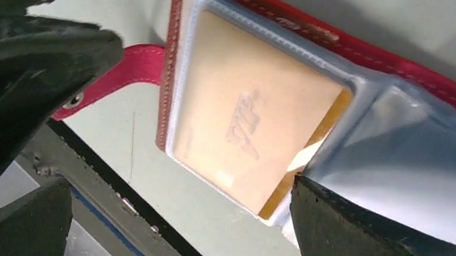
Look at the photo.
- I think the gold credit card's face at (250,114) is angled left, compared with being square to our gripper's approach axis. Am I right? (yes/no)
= Yes.
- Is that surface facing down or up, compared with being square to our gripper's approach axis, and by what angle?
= Up by 5°.
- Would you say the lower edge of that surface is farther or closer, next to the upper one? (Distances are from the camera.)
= Farther.
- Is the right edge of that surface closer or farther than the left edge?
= Closer.
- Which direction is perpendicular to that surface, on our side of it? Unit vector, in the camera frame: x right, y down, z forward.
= [-0.51, 0.56, -0.65]
